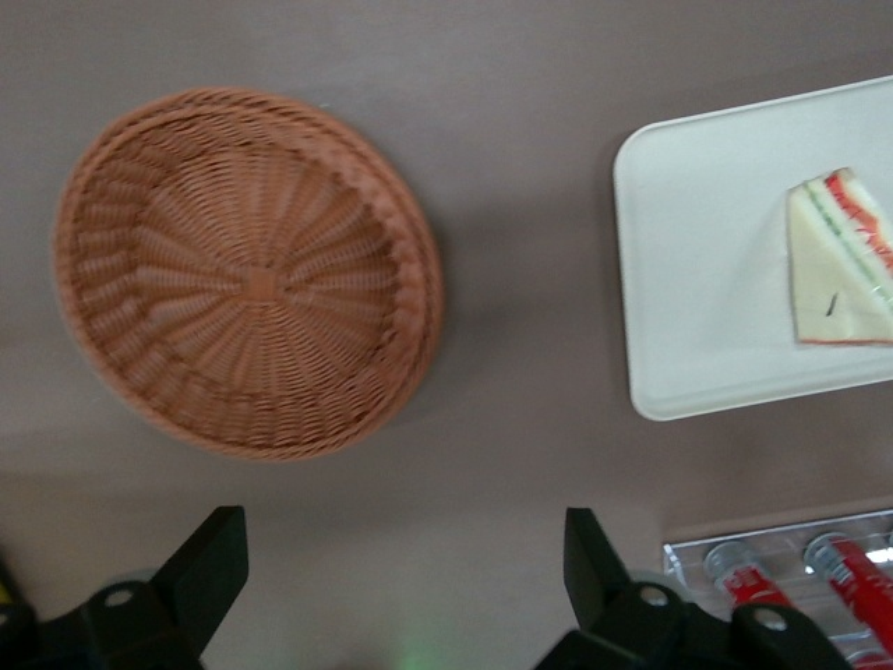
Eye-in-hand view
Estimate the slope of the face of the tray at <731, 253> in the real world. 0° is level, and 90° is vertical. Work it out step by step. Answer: Normal (right, down, forward): [0.02, 0.36, -0.93]
Up: [0.01, 0.36, -0.93]
Result: 0 degrees.
